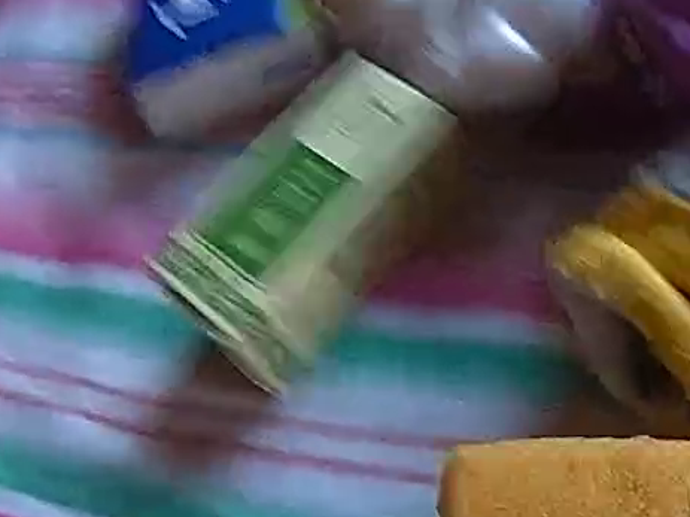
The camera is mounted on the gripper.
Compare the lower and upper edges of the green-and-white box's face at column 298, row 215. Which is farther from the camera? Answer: upper
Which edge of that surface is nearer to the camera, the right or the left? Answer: right
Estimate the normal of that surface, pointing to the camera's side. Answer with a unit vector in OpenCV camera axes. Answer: [-0.27, -0.42, -0.87]
